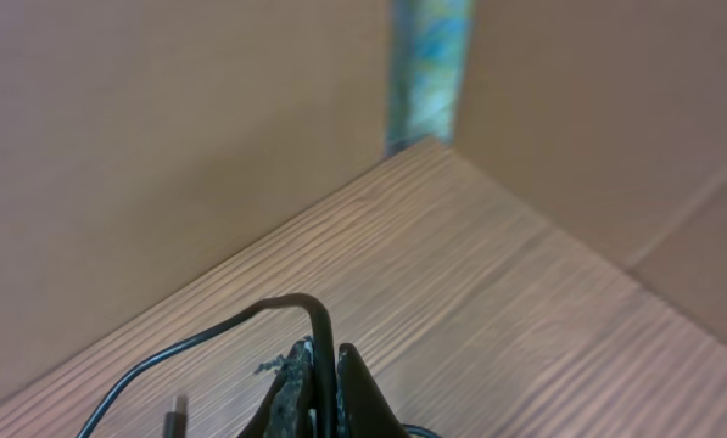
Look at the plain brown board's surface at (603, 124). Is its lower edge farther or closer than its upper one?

farther

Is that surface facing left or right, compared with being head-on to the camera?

left

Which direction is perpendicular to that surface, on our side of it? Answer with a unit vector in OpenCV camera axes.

[-0.78, 0.53, -0.35]

